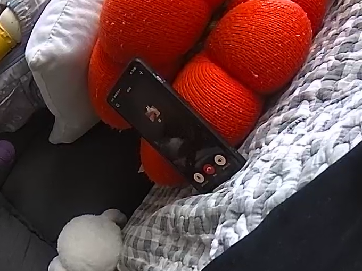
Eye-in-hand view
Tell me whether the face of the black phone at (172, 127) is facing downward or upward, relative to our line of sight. Down.
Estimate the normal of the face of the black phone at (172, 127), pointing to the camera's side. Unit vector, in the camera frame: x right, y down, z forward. [-0.46, 0.47, -0.76]
